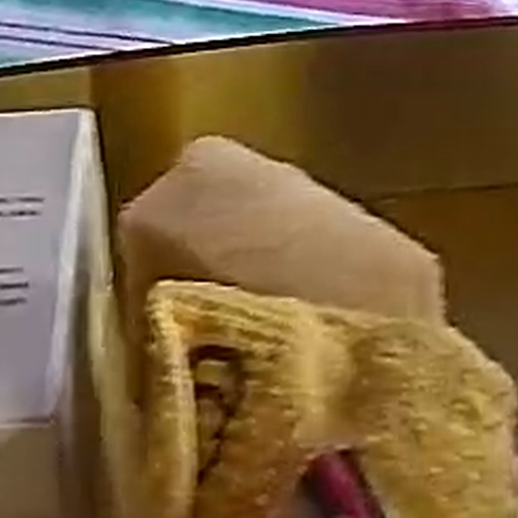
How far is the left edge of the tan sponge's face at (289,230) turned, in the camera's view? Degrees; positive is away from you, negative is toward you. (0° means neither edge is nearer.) -3
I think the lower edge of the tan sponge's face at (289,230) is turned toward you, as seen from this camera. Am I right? yes
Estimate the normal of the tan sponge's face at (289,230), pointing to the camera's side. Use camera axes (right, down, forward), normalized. (0.02, -0.74, -0.67)
